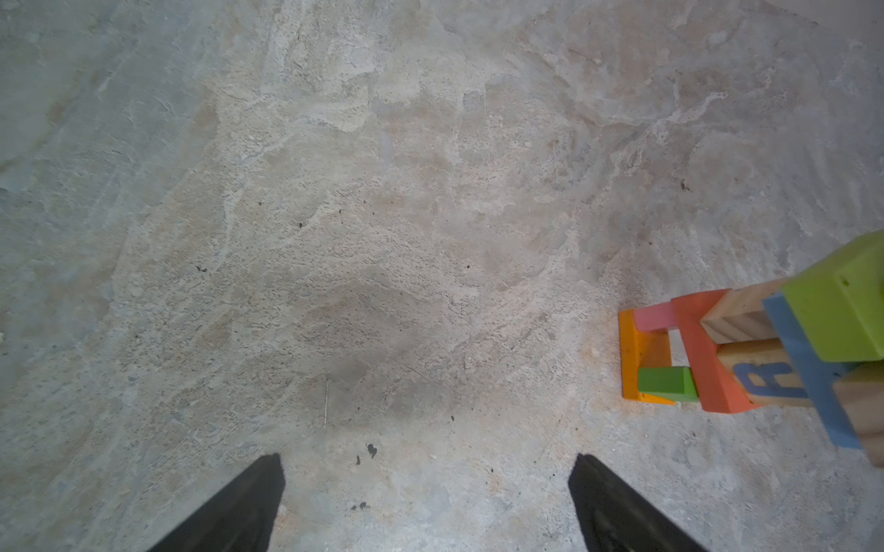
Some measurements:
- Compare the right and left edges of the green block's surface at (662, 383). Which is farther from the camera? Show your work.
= Normal (right, down, forward): x=-0.96, y=-0.20, z=-0.20
Result: The left edge.
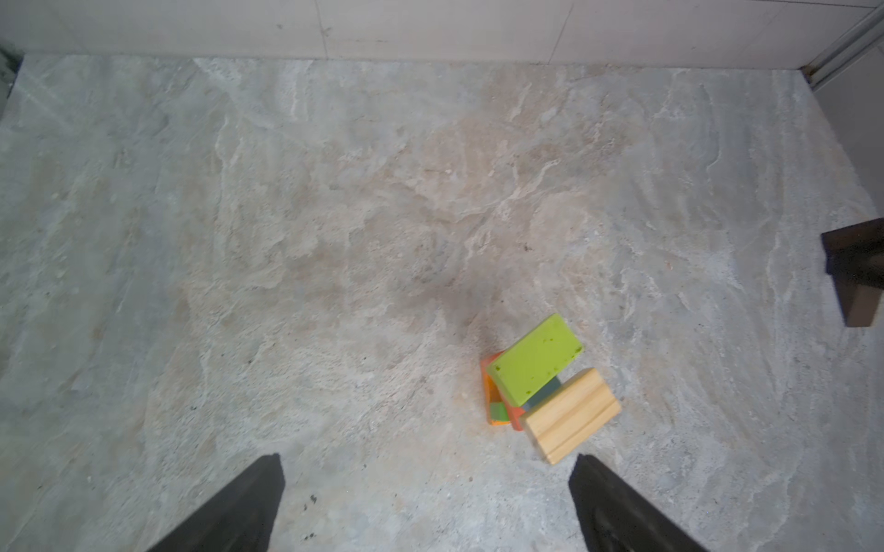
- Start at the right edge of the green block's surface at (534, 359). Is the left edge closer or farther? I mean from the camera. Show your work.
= Normal (right, down, forward): x=0.13, y=-0.37, z=-0.92
Result: Closer.
